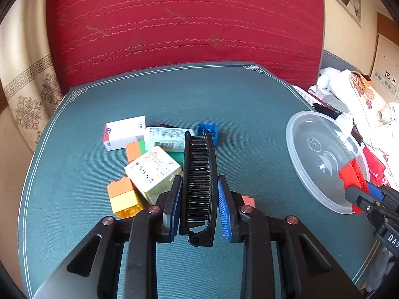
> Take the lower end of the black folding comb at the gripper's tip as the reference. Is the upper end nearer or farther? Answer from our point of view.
farther
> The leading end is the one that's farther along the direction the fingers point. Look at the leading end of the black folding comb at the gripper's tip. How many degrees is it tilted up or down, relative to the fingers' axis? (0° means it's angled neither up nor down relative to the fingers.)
up by 38 degrees
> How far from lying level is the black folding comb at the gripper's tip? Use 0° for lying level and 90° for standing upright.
7 degrees
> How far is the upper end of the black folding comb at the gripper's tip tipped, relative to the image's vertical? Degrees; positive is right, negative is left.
1
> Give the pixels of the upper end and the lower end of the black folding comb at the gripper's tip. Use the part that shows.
[200, 131] and [198, 246]
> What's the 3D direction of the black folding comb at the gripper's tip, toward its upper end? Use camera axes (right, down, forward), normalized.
x=0.01, y=-0.84, z=0.55
